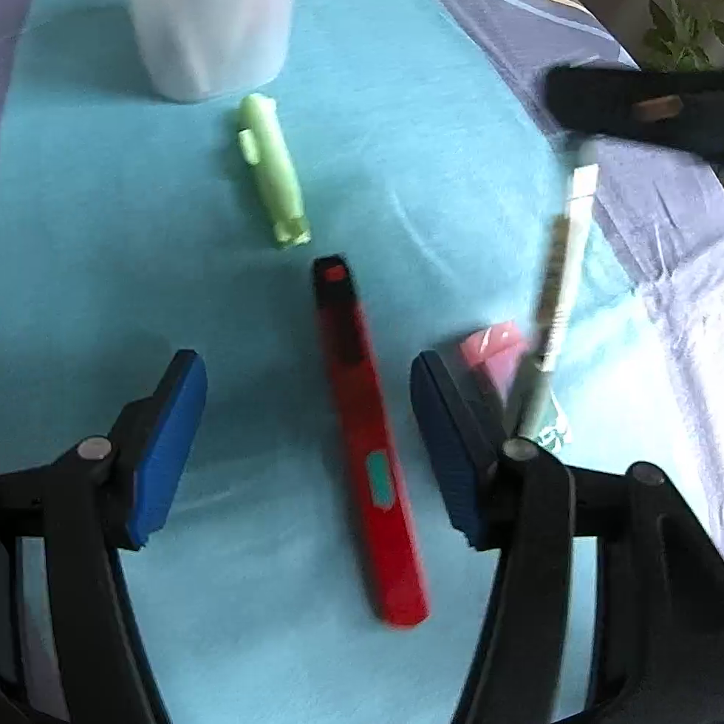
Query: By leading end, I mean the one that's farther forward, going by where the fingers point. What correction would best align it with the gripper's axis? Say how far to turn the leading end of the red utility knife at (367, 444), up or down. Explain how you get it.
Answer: Ends: upper (326, 257); lower (406, 628)
Axis, lower to upper (right, down, forward): (-0.22, -0.96, 0.14)
Fingers: (-0.11, -0.50, 0.86)
Result: Turn it down by 50 degrees.
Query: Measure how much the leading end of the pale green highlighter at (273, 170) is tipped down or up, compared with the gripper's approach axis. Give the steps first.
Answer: Ends: upper (249, 95); lower (298, 246)
Axis, lower to upper (right, down, forward): (-0.33, -0.94, 0.07)
Fingers: (-0.11, -0.50, 0.86)
Result: Up by 53 degrees.
